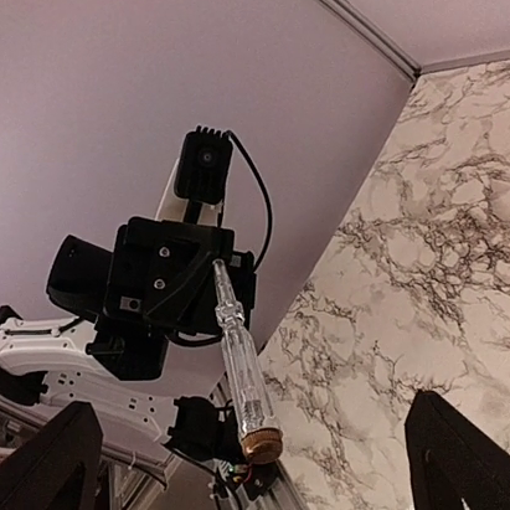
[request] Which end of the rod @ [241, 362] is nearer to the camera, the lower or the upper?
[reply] The lower end
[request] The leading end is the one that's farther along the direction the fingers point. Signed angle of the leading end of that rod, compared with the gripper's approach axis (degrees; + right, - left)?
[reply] -10
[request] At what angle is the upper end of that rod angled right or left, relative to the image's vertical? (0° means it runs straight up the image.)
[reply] Left by 14°
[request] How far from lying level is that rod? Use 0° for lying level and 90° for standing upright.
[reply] 5°
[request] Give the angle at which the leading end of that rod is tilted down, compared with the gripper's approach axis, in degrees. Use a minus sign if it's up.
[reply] 1
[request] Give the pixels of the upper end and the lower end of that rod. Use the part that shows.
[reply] [216, 259] and [268, 464]
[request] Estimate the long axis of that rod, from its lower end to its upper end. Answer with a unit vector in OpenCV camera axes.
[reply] [-0.20, -0.52, 0.83]
